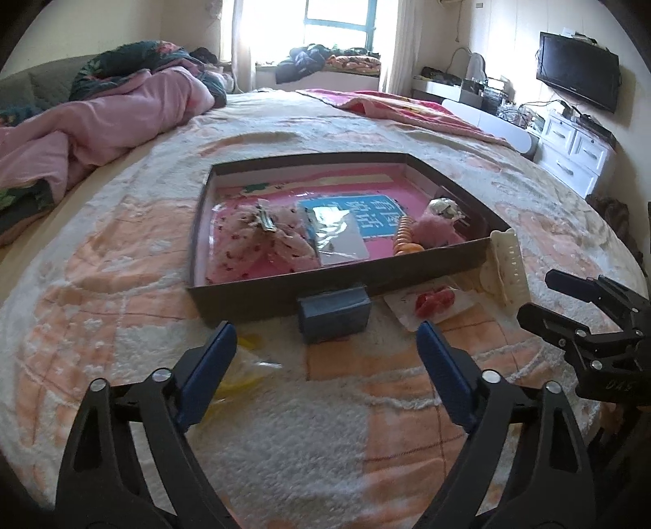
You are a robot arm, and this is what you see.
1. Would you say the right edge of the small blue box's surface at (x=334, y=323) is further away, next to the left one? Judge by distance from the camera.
Yes
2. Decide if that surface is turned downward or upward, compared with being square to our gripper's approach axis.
Down
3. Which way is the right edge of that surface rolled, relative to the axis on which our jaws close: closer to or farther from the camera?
Farther
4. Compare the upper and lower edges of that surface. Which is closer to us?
Upper
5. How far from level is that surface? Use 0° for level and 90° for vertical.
83 degrees
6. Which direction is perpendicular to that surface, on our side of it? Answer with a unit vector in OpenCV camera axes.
(0.28, 0.58, -0.76)
